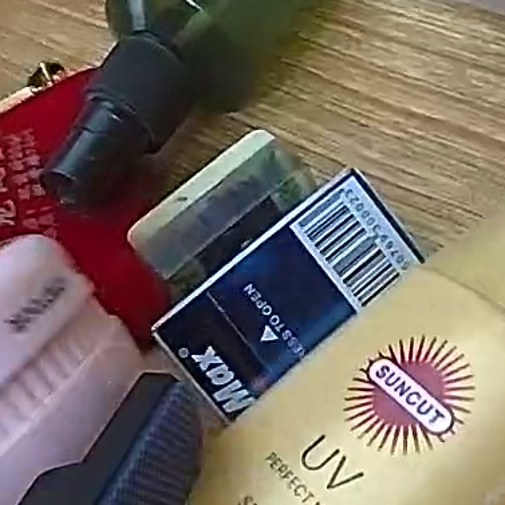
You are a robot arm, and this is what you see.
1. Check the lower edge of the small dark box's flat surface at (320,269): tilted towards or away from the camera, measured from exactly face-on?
towards
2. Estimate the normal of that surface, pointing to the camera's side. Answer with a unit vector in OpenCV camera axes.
[0.03, -0.24, -0.97]
